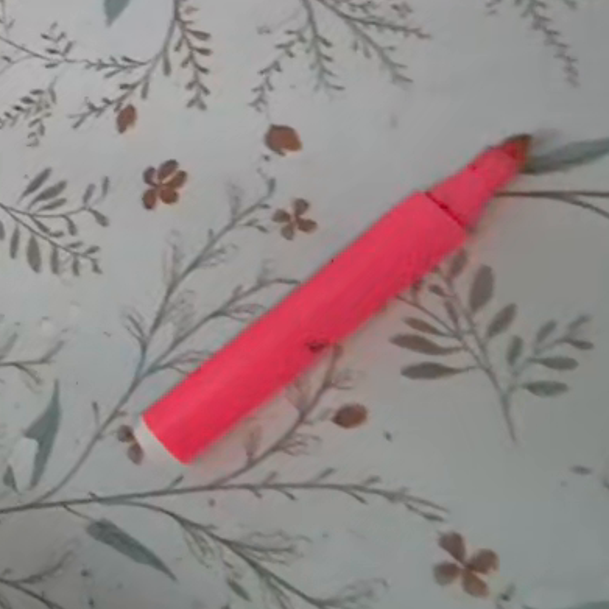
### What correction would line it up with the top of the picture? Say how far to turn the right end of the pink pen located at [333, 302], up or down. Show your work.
Ends: right [532, 142]; left [155, 444]
Result: Turn it 39° down.

